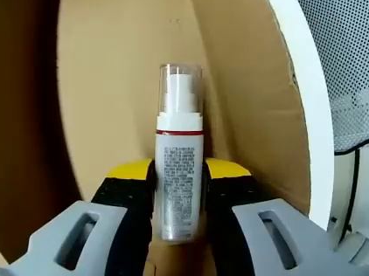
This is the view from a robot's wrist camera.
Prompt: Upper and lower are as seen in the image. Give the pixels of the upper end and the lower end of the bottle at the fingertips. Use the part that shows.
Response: (181,64) and (176,242)

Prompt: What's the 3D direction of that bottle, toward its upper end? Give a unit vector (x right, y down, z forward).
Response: x=0.02, y=-1.00, z=-0.02

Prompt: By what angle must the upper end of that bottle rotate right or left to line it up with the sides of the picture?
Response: turn it 2 degrees left

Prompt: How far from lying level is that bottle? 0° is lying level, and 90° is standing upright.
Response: 7 degrees

